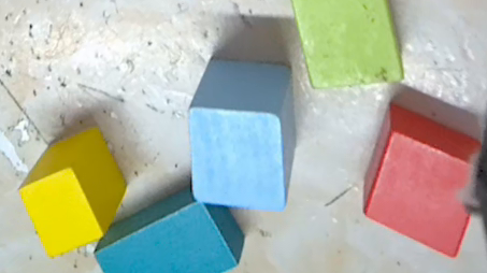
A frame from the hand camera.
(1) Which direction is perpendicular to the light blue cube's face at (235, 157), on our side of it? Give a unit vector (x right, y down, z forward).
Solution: x=-0.20, y=0.48, z=-0.85
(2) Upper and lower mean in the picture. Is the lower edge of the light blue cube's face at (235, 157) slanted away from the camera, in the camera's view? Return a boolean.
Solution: True
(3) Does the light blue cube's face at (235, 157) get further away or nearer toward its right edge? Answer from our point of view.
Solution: Nearer
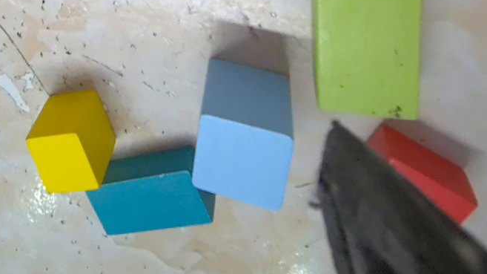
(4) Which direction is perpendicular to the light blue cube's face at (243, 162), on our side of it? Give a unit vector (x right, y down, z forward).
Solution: x=-0.09, y=0.62, z=-0.78
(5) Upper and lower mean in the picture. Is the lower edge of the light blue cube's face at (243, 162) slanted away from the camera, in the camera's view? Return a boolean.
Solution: True
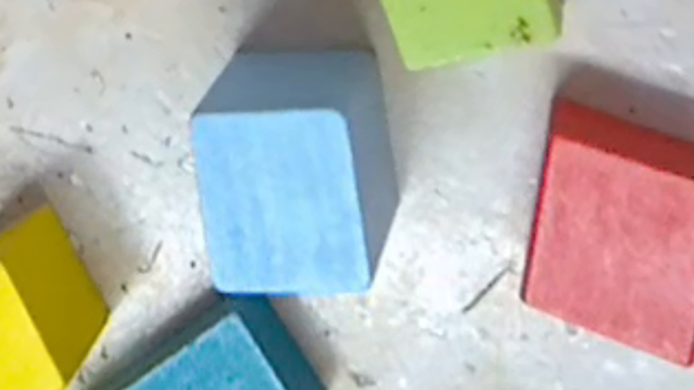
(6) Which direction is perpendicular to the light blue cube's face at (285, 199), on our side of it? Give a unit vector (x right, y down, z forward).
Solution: x=-0.22, y=0.36, z=-0.91
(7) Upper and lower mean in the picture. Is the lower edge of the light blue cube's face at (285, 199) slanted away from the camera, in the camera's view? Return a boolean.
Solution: True
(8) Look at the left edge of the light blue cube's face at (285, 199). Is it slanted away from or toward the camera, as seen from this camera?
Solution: Away from the camera
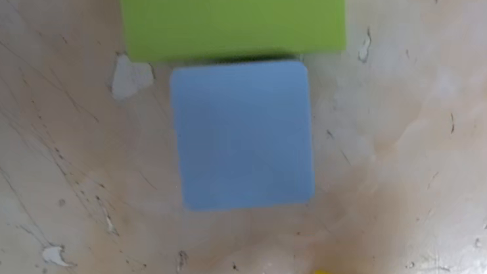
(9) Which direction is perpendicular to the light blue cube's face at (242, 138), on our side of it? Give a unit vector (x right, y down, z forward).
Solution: x=-0.14, y=0.13, z=-0.98
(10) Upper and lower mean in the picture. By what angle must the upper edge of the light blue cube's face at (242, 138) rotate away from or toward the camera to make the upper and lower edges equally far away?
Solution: Turn it away from the camera by 8 degrees
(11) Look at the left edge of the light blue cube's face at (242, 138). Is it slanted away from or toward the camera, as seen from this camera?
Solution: Away from the camera
